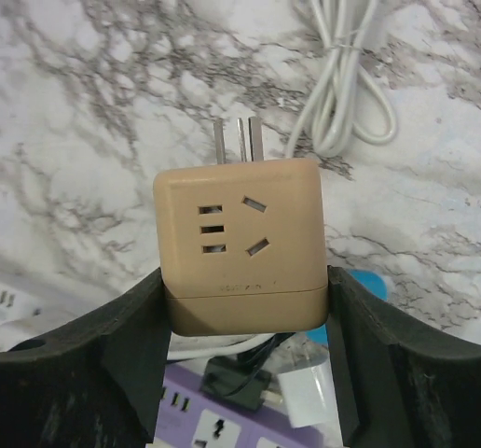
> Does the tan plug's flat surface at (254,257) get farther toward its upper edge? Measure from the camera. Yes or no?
no
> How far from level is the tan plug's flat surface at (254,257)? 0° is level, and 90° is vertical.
14 degrees
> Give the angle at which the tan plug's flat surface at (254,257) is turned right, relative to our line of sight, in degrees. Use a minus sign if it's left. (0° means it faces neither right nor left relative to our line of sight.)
-5
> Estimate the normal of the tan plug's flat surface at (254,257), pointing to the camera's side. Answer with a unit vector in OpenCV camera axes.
[-0.11, 0.10, -0.99]
